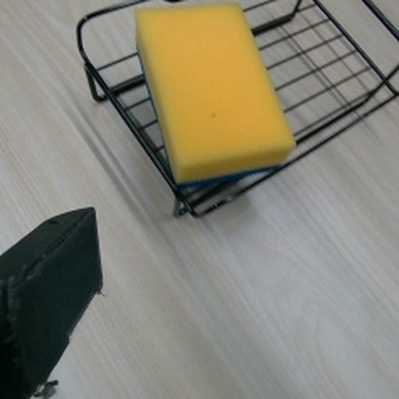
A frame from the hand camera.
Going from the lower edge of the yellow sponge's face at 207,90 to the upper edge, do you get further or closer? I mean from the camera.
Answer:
further
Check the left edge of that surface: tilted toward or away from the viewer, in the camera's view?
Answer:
toward
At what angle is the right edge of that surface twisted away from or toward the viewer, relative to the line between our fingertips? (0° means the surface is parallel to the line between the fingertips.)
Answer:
away by 9 deg
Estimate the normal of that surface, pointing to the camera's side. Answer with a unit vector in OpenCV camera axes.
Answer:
(0.10, -0.36, -0.93)
